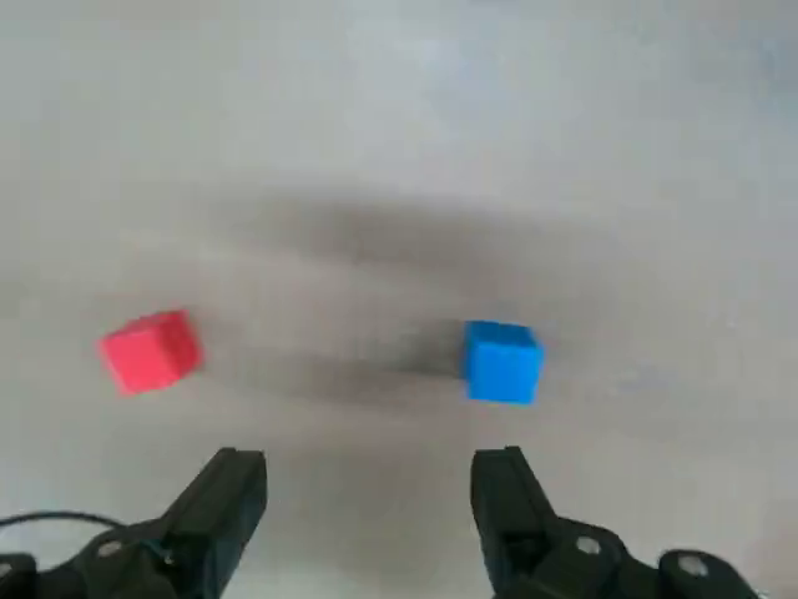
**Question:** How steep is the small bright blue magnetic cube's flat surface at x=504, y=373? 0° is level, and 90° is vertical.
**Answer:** 3°

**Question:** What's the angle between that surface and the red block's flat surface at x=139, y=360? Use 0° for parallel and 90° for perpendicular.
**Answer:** 3°

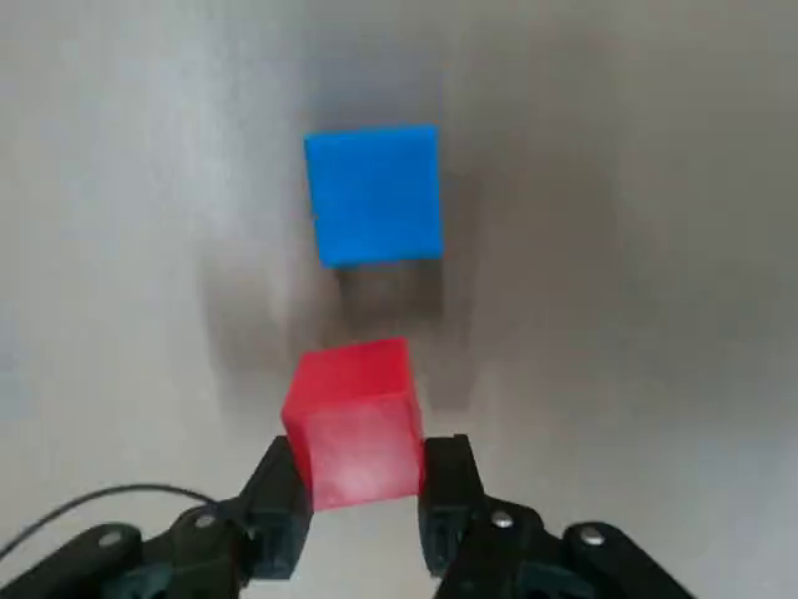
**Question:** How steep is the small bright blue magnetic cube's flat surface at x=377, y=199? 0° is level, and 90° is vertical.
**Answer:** 2°

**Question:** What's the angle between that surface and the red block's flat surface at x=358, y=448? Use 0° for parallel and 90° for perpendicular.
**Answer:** 4°

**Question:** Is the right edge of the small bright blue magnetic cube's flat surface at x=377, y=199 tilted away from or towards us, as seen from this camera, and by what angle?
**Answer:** 3° away

